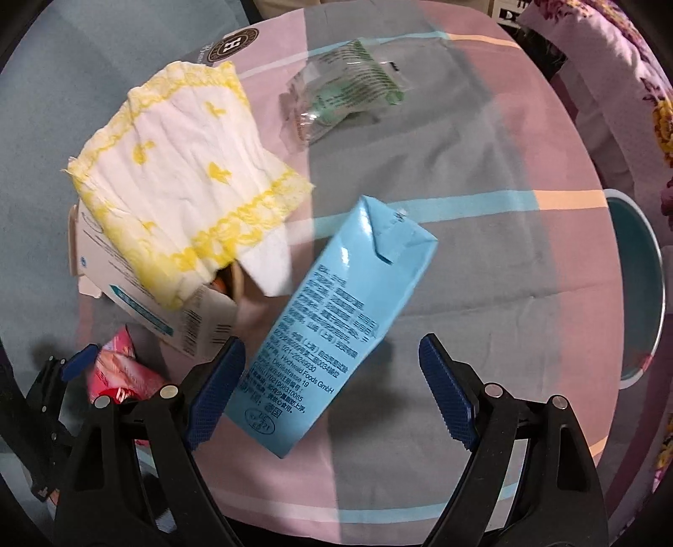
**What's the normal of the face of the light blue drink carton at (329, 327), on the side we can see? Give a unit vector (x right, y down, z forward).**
[-0.08, -0.17, -0.98]

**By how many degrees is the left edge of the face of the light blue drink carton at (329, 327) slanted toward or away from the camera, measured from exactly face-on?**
6 degrees away from the camera.

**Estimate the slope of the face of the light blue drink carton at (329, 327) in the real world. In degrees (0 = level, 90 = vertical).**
7 degrees.

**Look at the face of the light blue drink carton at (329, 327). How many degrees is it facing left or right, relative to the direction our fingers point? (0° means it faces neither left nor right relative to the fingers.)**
6 degrees left.

